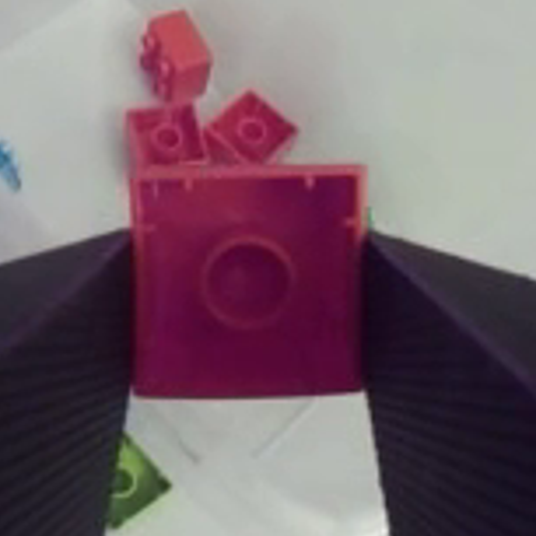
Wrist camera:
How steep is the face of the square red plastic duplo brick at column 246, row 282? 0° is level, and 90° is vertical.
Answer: 33 degrees
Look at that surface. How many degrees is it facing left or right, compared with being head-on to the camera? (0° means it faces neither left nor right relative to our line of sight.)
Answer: 0 degrees
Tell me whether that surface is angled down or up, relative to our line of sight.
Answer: down
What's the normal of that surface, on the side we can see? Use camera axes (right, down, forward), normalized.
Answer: x=0.03, y=0.21, z=-0.98
